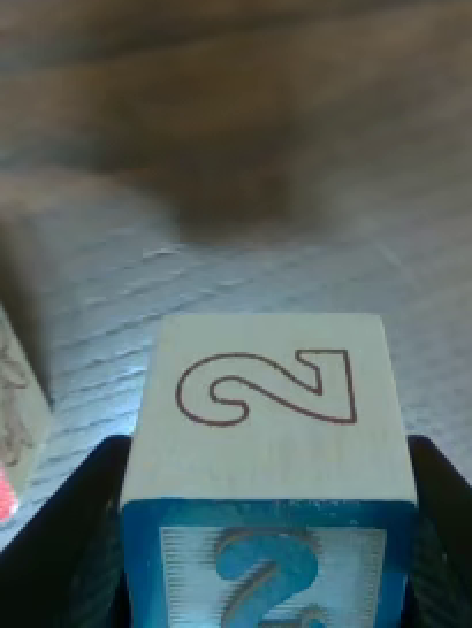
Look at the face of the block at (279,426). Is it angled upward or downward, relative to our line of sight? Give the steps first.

Normal (right, down, forward): (-0.05, -0.81, -0.59)
Result: Upward.

